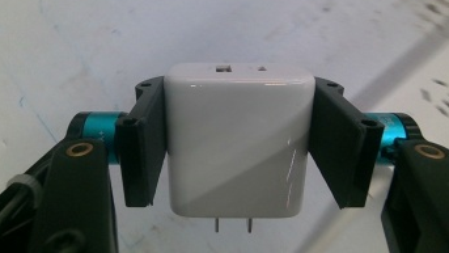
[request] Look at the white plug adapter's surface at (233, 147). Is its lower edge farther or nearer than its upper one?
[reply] farther
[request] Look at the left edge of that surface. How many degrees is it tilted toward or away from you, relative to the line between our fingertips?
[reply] away by 1°
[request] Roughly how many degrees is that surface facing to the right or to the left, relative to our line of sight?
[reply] right by 4°
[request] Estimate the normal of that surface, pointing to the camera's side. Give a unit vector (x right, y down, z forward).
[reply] x=0.03, y=0.37, z=-0.93
